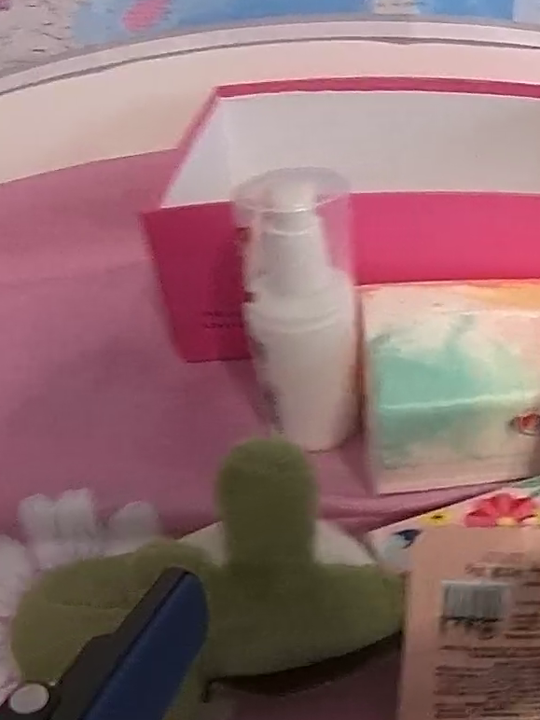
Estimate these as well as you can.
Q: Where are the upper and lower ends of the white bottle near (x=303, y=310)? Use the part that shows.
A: (x=293, y=169) and (x=318, y=451)
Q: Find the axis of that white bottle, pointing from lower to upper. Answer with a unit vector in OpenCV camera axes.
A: (-0.13, -0.87, -0.47)
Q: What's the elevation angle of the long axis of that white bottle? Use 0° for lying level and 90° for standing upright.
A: 80 degrees
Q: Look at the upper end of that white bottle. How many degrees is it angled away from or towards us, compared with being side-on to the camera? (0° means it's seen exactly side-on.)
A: towards us by 25 degrees
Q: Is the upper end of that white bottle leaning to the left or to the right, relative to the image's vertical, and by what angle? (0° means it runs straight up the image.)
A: to the left by 5 degrees
